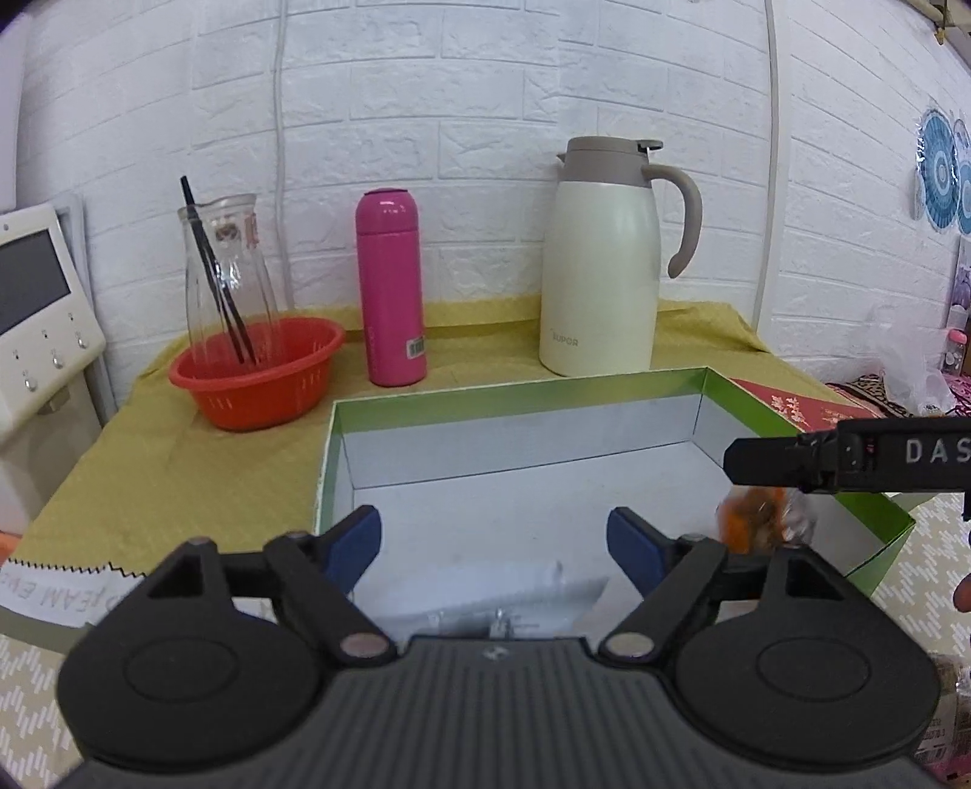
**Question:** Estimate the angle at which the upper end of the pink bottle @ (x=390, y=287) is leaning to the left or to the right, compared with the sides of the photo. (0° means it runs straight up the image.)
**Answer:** To the left by 4°

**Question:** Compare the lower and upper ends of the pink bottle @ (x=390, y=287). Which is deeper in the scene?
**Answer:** The lower end

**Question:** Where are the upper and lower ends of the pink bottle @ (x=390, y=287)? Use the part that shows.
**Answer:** (x=386, y=188) and (x=398, y=386)

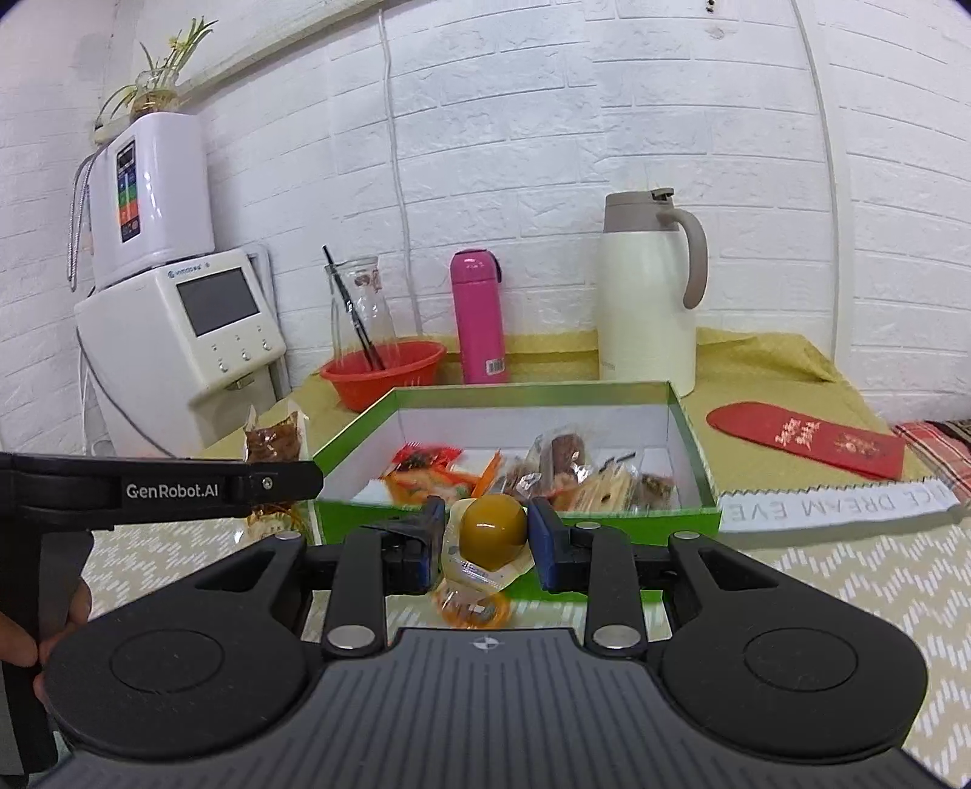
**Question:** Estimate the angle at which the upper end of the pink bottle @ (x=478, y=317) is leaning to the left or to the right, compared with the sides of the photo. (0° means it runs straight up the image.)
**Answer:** To the left by 6°

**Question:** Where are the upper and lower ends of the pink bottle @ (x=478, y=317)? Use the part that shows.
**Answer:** (x=471, y=249) and (x=486, y=384)

